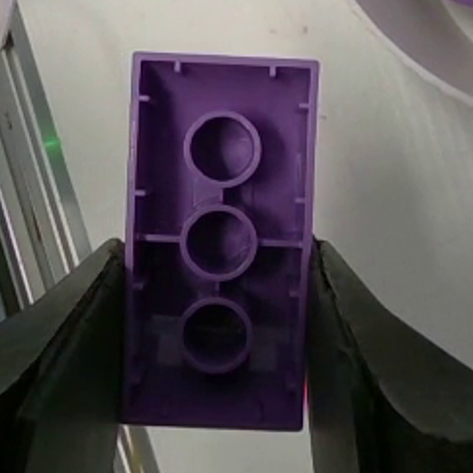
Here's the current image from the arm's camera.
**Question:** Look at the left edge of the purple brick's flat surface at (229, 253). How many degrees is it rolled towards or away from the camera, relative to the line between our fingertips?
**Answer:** towards the camera by 1°

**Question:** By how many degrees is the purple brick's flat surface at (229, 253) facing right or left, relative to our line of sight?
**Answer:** left by 1°

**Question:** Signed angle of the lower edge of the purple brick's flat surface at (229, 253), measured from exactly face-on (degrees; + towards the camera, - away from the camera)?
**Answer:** -4

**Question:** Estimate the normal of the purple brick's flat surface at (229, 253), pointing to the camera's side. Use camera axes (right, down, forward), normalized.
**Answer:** [0.00, 0.04, -1.00]

